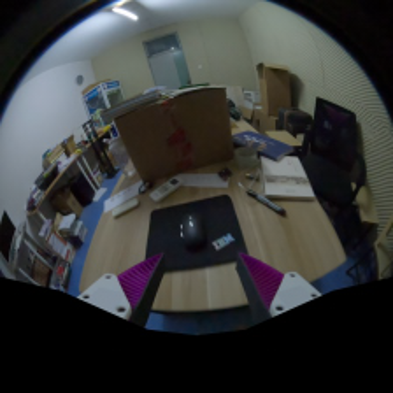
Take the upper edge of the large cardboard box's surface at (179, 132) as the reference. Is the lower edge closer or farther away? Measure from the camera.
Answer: Farther away
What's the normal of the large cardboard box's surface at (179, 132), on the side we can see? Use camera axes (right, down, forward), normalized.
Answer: (0.17, 0.65, -0.74)
